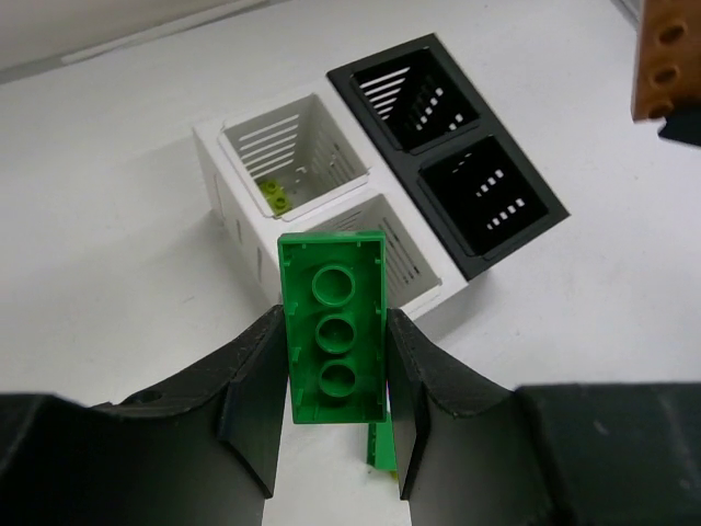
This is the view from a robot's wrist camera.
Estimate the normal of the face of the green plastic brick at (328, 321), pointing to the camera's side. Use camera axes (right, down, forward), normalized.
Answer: x=0.00, y=0.21, z=-0.98
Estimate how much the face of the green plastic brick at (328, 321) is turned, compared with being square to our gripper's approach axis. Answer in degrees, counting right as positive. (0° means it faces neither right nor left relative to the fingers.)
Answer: 1
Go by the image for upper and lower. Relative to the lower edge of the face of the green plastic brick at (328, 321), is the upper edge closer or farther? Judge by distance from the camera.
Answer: closer
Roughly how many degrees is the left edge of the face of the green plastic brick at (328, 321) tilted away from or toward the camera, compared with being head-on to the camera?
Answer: away from the camera by 3 degrees
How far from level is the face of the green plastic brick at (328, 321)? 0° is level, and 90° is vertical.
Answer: 32 degrees
